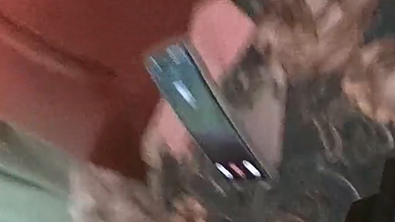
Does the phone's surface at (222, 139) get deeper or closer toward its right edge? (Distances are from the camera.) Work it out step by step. Normal (right, down, forward): x=-0.46, y=0.64, z=-0.62
Result: Closer
